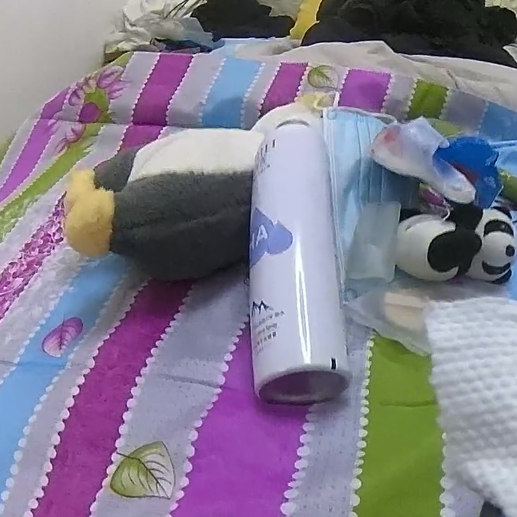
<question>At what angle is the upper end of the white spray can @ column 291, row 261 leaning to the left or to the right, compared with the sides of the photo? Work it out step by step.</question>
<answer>Ends: upper column 294, row 119; lower column 302, row 404
Result: 1° left.</answer>
